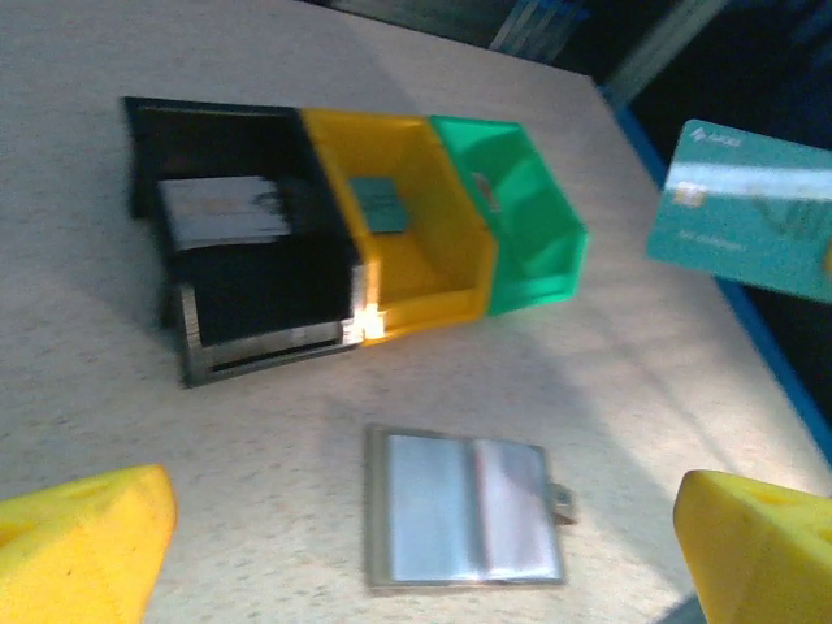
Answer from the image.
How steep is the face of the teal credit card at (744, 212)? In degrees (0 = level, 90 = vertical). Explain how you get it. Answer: Normal (right, down, forward): [-0.16, 0.31, -0.94]
Up: [0.44, -0.47, -0.76]
Result: 60 degrees.
